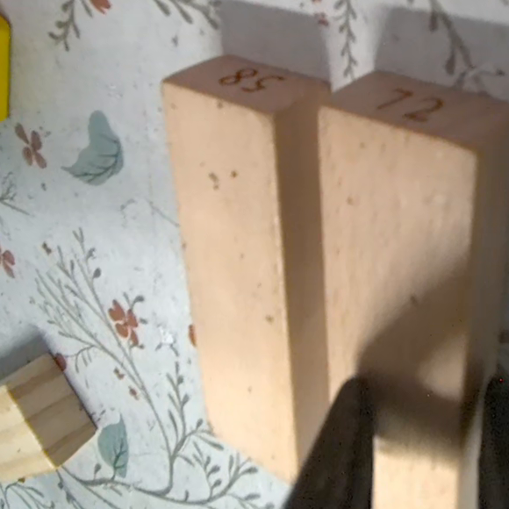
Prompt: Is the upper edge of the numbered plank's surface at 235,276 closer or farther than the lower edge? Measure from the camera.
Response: Closer.

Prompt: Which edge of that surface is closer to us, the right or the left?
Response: The right edge.

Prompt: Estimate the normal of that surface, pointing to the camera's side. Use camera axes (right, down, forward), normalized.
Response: (-0.66, 0.50, -0.56)

